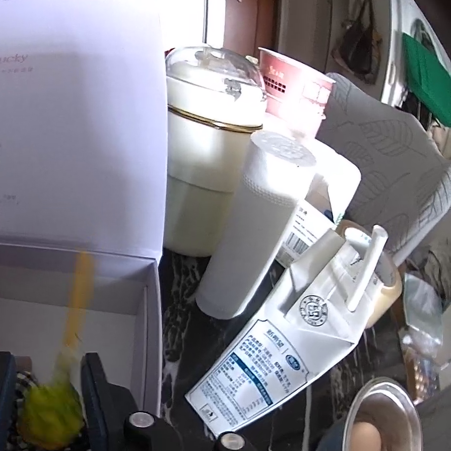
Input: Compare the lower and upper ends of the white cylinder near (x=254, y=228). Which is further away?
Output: the lower end
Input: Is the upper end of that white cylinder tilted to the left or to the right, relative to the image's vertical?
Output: to the right
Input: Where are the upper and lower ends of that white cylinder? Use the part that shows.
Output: (x=284, y=135) and (x=212, y=318)
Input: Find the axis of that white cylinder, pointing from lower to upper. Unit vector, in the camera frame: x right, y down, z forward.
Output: [0.29, -0.78, -0.56]
